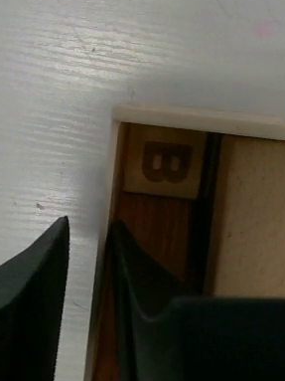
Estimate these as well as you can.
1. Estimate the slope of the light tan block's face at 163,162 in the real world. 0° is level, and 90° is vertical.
10°
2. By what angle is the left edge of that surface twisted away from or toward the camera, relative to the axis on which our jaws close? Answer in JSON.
{"direction": "toward", "degrees": 5}
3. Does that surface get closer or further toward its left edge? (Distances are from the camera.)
closer
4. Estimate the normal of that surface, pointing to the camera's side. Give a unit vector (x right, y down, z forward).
[0.17, 0.17, -0.97]
